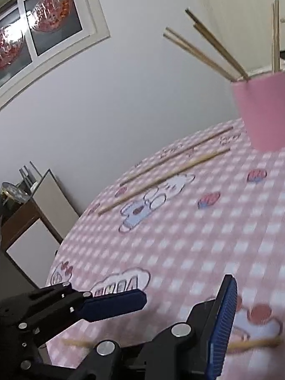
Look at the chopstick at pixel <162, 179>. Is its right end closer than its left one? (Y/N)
Y

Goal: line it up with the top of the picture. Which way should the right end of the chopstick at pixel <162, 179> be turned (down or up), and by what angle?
Turn it down by 27°

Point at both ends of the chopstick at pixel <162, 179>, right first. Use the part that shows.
<229, 147> and <97, 214>

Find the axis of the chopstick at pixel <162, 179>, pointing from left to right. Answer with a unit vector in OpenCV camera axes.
[0.86, -0.43, -0.27]

